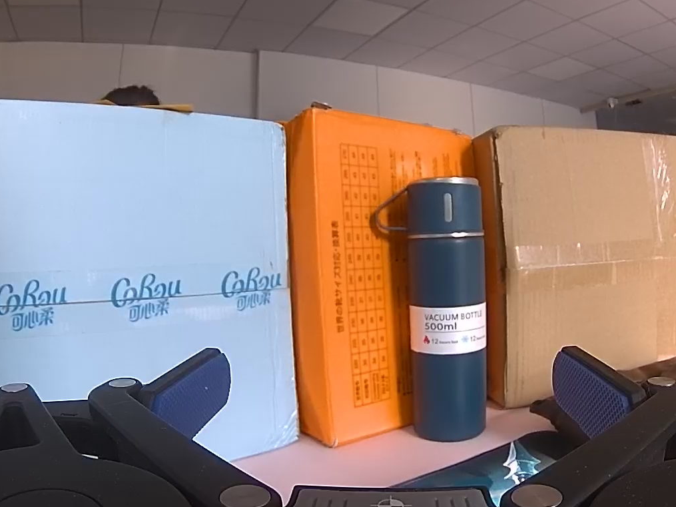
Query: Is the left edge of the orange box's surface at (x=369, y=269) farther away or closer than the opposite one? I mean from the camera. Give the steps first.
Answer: Normal (right, down, forward): x=0.53, y=-0.05, z=-0.85
Result: Closer
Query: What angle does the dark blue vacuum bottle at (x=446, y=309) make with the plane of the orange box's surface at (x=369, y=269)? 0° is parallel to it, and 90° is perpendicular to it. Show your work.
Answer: Ends: lower (x=446, y=441); upper (x=444, y=177)
Axis, upper to lower (right, down, forward): x=0.02, y=1.00, z=0.02
Other normal: x=0.53, y=-0.05, z=-0.85
Result: 3°
